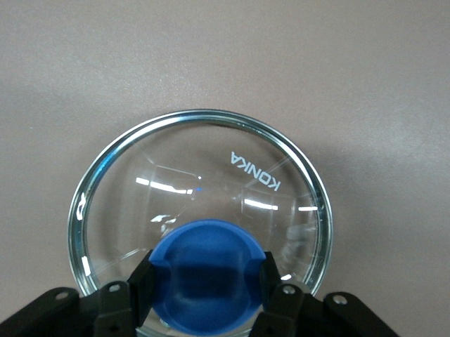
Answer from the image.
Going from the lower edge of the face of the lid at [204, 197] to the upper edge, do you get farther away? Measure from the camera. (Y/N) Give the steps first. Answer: Normal (right, down, forward): (-0.03, 0.13, -0.99)
Result: N
